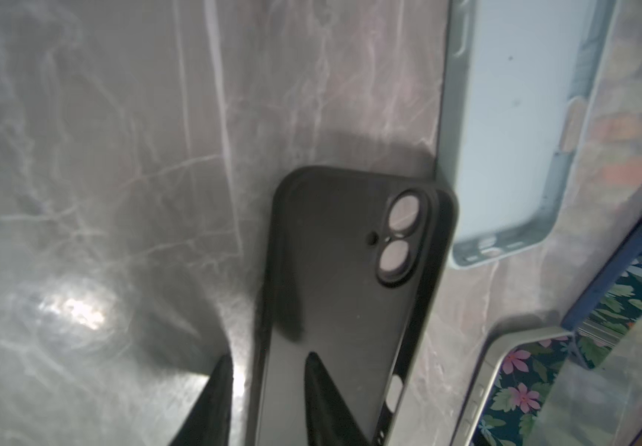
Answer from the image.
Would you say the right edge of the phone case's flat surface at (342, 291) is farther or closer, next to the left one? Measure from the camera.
farther
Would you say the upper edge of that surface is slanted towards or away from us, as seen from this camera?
towards us
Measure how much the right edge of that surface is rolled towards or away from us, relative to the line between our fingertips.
17 degrees away from us
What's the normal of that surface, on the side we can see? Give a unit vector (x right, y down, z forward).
x=0.47, y=0.28, z=-0.84
